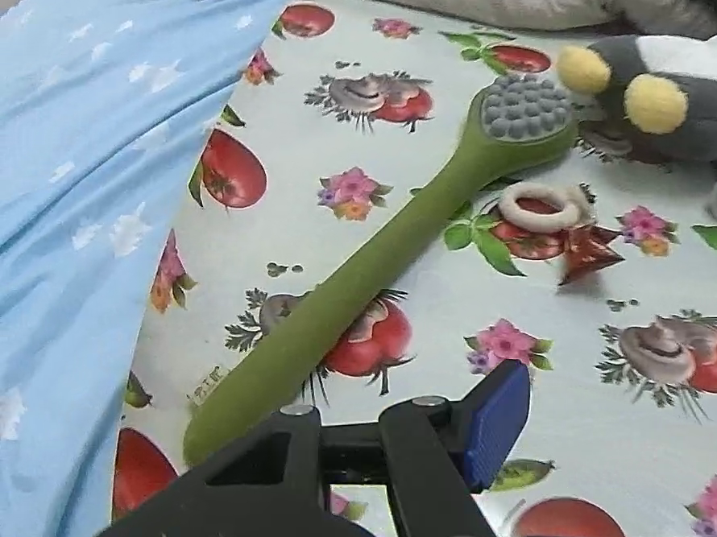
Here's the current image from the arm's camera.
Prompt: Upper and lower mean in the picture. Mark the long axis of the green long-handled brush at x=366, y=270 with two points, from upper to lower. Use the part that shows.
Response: x=558, y=84 and x=195, y=470

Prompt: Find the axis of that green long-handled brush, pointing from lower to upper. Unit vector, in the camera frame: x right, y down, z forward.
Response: [0.61, -0.61, 0.51]

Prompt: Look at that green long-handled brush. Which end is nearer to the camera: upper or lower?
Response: The lower end.

